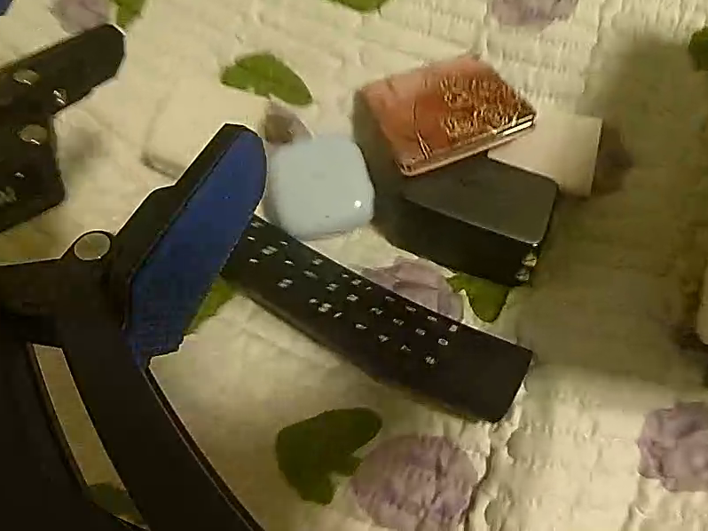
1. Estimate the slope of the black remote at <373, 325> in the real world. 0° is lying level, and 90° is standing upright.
6°
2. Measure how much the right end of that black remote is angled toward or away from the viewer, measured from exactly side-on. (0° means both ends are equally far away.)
16° toward
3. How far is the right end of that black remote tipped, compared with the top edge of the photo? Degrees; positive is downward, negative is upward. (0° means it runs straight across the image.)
28
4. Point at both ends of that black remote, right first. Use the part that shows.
<517, 392> and <238, 241>
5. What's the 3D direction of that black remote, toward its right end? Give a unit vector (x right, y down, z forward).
[0.82, 0.46, -0.34]
